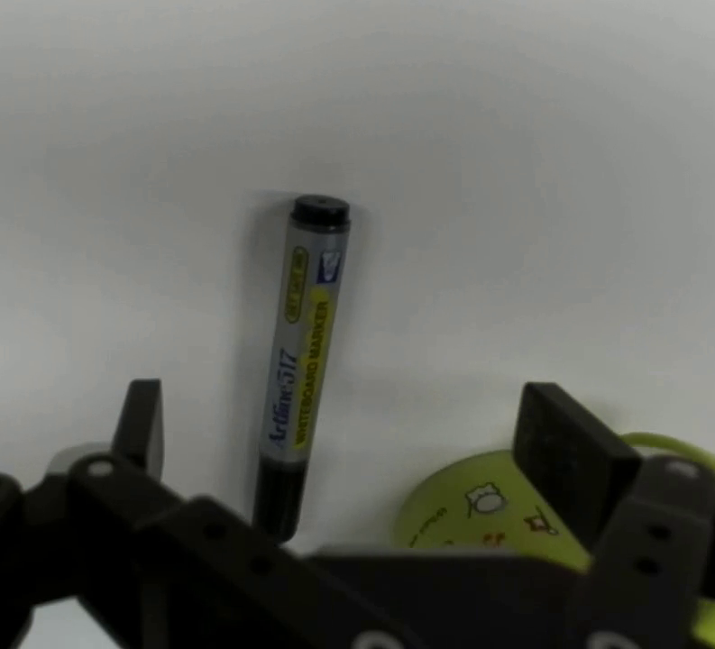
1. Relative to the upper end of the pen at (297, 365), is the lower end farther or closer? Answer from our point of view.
farther
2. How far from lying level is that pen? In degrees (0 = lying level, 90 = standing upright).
1 degree
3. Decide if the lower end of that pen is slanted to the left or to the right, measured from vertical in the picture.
to the left
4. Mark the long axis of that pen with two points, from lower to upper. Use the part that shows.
(269, 538) and (325, 196)
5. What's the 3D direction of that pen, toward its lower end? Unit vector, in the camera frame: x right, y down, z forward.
[-0.18, 0.89, 0.41]
